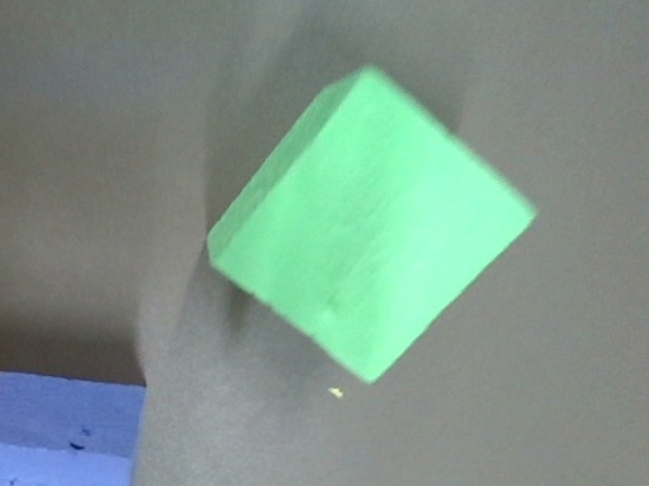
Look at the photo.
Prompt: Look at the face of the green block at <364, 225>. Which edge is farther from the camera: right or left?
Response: The right edge

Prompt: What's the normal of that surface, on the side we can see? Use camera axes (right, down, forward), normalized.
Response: x=0.22, y=0.16, z=-0.96

